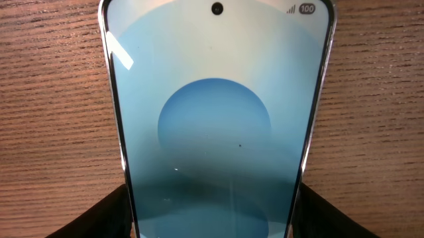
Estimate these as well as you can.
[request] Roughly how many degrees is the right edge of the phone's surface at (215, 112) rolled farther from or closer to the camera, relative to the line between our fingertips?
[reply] 0°
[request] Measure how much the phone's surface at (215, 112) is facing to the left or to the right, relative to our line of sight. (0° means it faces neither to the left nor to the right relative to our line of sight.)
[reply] 0°
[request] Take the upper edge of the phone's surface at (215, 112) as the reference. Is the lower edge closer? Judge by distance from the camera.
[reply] Nope
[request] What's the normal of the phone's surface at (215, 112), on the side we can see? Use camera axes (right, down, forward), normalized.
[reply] [-0.01, 0.35, -0.94]
